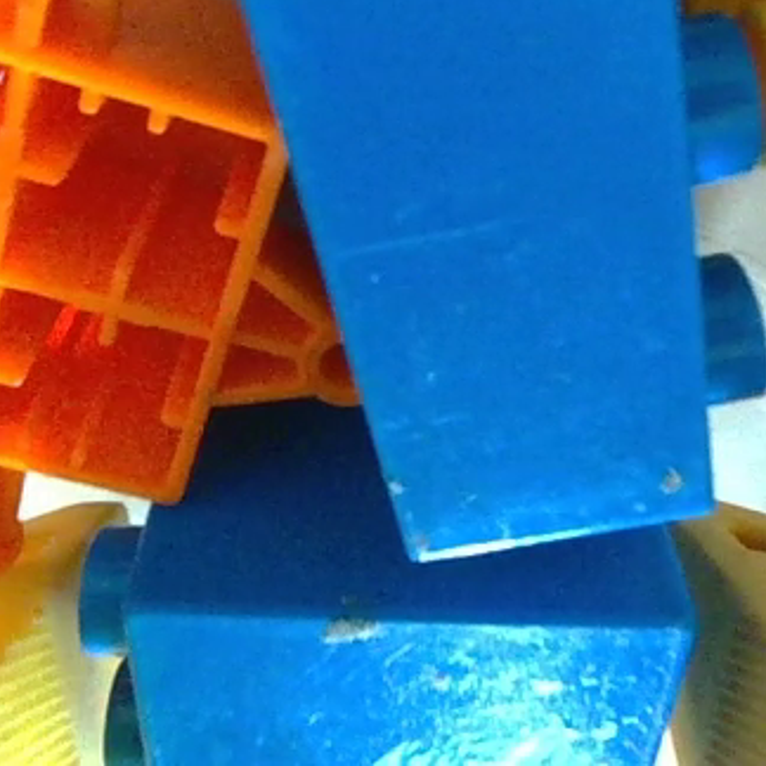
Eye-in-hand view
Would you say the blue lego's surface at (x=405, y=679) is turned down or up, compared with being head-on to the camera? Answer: down
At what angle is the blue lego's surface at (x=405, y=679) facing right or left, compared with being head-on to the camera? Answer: right by 1°
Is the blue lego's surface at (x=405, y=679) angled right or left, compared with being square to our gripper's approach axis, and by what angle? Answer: left by 1°
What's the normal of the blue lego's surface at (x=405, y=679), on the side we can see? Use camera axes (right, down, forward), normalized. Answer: [-0.01, 0.59, -0.81]
